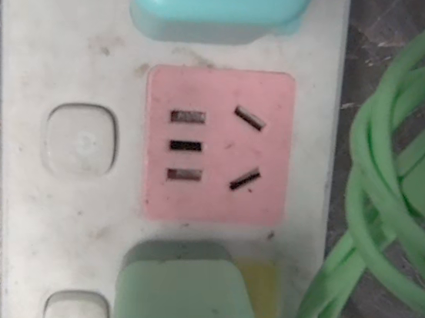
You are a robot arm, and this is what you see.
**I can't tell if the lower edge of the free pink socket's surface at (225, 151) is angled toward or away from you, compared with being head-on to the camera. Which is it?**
Away from me.

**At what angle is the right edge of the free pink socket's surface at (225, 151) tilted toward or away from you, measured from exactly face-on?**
Away from me by 8 degrees.

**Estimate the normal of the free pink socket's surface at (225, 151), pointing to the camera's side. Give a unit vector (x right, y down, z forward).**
x=0.11, y=0.20, z=-0.97

